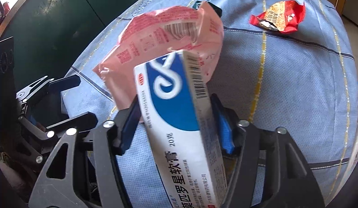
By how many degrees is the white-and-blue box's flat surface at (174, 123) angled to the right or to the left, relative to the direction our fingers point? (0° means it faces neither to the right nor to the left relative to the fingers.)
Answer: 21 deg to the left
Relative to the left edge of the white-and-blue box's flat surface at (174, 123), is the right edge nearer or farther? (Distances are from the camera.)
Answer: nearer
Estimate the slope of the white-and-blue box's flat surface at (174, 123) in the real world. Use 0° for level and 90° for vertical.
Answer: 20 deg
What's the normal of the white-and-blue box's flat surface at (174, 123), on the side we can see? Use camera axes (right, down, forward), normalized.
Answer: x=-0.29, y=0.00, z=-0.96
